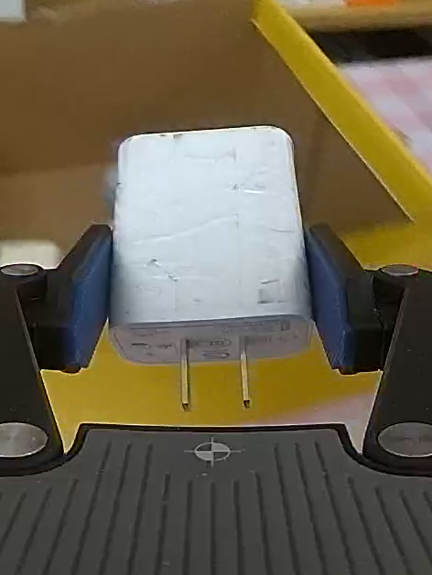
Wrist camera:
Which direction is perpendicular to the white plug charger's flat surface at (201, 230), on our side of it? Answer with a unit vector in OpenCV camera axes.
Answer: [-0.08, -0.43, -0.90]
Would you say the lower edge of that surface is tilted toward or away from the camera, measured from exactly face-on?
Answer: Toward the camera
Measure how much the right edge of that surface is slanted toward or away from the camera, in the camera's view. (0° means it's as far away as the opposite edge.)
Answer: 7 deg toward the camera
